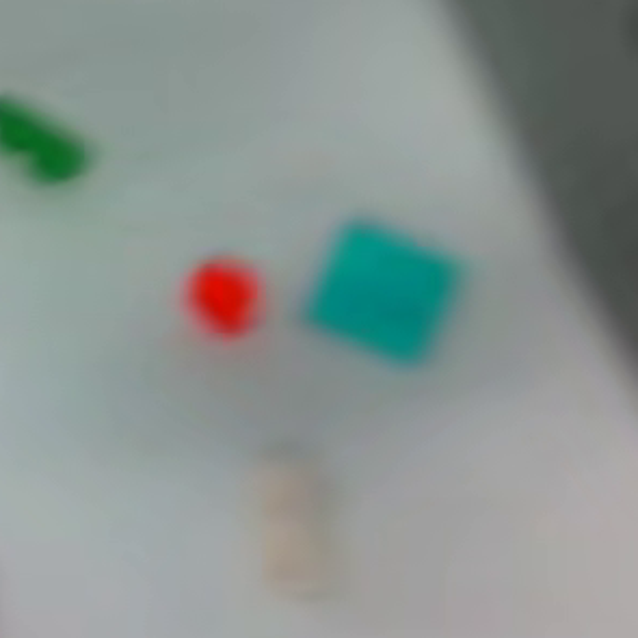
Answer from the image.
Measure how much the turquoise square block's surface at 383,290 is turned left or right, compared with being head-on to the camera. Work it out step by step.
Normal (right, down, forward): x=0.14, y=-0.33, z=-0.93
Result: right by 11°
